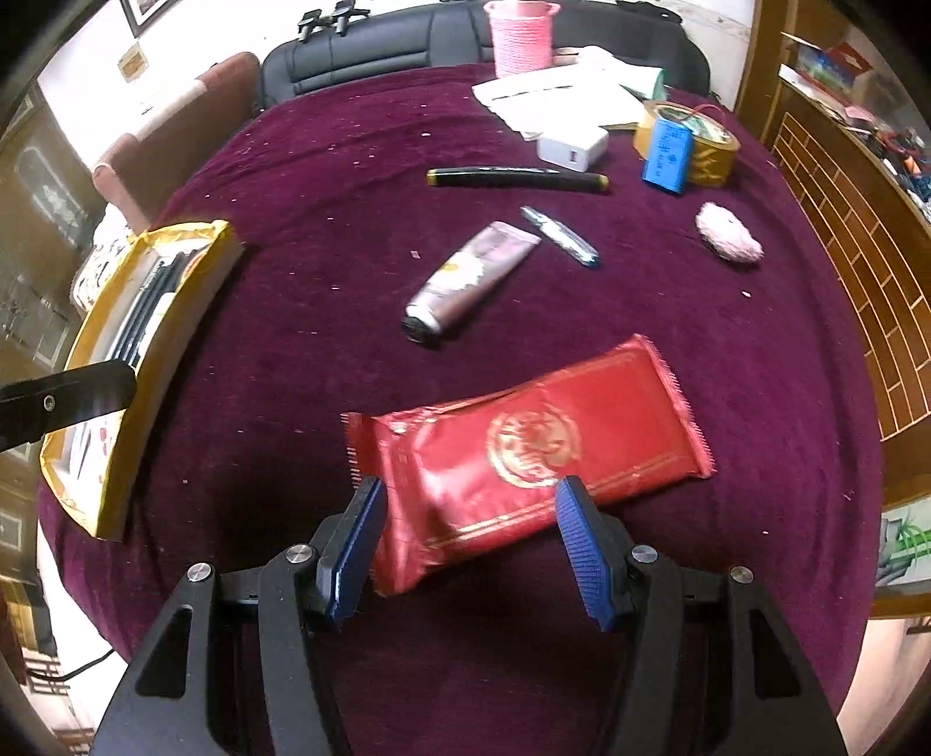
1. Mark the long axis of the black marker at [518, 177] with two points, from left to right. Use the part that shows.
[426, 178] and [609, 186]
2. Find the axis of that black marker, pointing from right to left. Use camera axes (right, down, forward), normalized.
x=-0.99, y=-0.08, z=0.15
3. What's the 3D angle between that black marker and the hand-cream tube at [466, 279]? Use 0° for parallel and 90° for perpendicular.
61 degrees
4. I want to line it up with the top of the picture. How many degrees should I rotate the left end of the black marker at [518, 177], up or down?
Turn it 2 degrees down
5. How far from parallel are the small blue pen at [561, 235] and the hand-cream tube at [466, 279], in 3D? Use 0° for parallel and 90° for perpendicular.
76 degrees
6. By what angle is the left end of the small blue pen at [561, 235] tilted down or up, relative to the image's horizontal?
36 degrees up
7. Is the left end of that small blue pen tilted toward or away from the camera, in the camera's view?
Away from the camera
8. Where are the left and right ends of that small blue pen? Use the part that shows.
[521, 208] and [599, 265]
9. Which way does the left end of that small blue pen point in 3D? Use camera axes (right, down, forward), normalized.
x=-0.63, y=-0.69, z=0.36
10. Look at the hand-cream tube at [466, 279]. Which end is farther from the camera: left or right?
The right end
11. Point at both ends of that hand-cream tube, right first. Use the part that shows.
[528, 224] and [406, 336]
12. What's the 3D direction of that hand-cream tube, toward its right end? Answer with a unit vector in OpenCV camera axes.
x=0.61, y=-0.70, z=0.38
